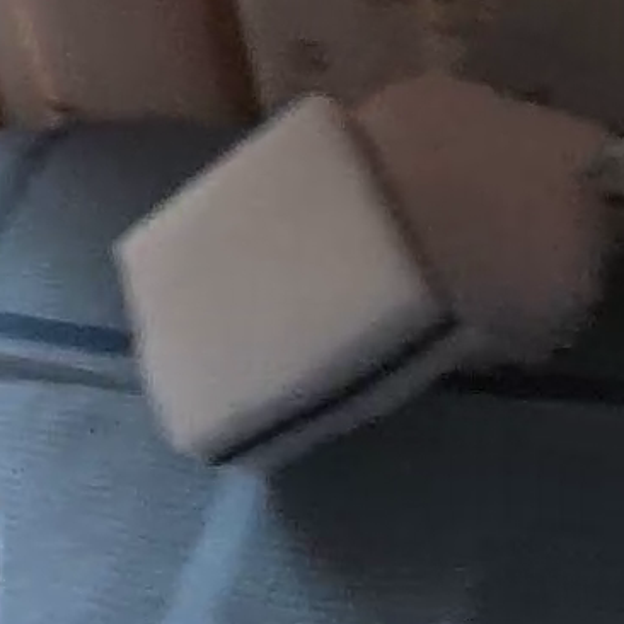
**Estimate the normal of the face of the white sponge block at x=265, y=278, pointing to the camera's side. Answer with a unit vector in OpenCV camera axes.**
(-0.55, -0.27, -0.79)

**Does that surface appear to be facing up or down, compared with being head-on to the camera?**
up

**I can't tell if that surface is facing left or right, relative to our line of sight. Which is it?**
left

